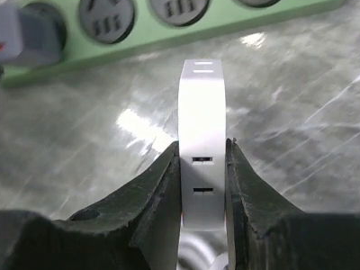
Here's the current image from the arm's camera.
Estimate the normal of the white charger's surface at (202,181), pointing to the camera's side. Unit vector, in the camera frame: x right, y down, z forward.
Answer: [-0.08, 0.37, -0.93]
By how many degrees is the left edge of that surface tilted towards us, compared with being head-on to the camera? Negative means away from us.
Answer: -1
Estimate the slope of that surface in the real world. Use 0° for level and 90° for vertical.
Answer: 18°
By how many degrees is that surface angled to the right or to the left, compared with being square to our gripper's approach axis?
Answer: 2° to the right
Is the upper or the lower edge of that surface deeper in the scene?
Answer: the lower edge
